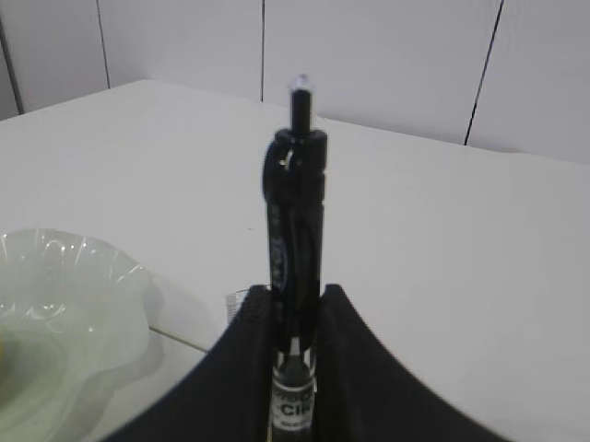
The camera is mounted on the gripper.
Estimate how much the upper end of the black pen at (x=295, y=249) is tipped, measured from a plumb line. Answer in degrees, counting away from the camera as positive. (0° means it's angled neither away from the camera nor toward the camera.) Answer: 7
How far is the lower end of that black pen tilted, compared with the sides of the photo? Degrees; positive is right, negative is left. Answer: 0
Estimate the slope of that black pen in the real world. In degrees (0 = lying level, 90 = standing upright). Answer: 82 degrees
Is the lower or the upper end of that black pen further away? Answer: the lower end
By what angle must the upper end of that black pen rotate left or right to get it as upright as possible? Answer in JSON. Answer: {"turn": "right", "degrees": 2}
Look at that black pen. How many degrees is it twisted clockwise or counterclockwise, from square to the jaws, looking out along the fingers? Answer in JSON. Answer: {"direction": "none", "degrees": 0}
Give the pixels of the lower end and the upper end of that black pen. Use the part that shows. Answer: (x=293, y=440) and (x=296, y=75)
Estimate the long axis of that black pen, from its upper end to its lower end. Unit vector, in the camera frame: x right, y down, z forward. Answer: x=-0.01, y=0.92, z=0.40
